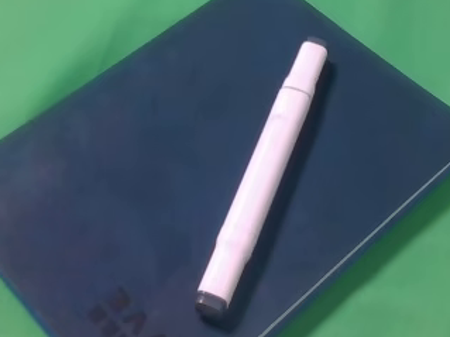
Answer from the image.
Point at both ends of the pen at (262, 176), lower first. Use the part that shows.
(203, 316) and (319, 40)
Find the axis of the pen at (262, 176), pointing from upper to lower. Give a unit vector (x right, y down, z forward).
(-0.36, 0.80, -0.48)
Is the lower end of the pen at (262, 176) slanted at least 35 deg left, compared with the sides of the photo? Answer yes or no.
No
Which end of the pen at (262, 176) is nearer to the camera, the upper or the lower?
The lower end
